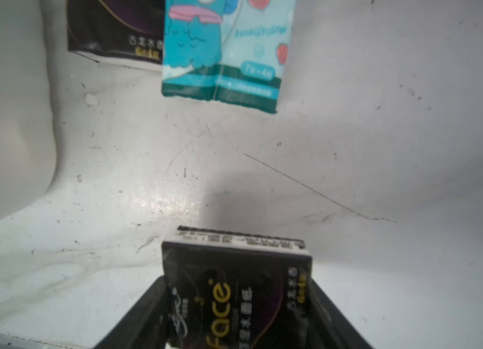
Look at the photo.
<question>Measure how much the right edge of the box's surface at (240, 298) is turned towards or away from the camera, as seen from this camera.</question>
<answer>Towards by 1°.</answer>
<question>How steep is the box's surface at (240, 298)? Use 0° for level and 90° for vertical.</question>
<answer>13°.</answer>
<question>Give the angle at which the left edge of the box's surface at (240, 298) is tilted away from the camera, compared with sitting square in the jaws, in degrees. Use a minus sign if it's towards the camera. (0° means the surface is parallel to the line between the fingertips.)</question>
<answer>2</answer>
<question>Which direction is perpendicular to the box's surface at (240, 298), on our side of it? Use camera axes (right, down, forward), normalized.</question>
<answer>(-0.01, 0.00, -1.00)</answer>
